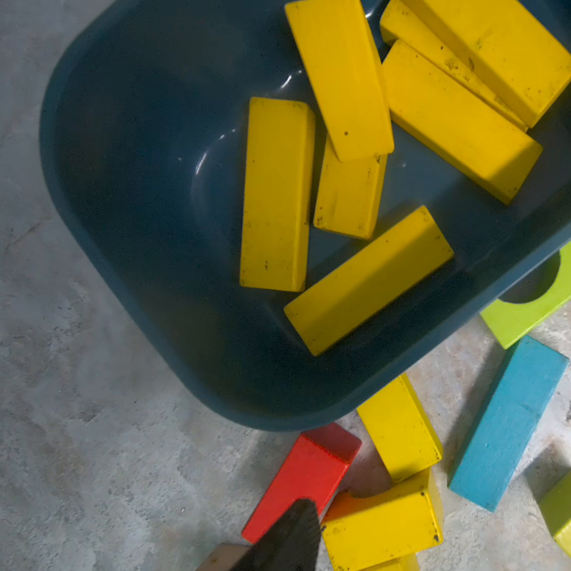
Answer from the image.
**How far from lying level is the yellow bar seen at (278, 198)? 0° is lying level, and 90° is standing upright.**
1 degree

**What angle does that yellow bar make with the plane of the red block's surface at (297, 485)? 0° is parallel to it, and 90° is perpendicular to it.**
2 degrees

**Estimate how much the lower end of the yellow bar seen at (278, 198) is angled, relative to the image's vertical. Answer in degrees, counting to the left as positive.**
4

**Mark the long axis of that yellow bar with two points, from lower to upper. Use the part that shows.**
(271, 289) and (285, 97)

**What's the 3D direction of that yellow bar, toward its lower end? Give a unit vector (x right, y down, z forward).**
(-0.09, 0.99, 0.06)

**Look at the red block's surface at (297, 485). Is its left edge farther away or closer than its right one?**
Farther away

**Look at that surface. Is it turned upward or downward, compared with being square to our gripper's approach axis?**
Up

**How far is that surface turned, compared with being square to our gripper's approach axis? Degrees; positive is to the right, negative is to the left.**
2

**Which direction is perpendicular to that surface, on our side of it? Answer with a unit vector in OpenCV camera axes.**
(-0.41, 0.00, -0.91)

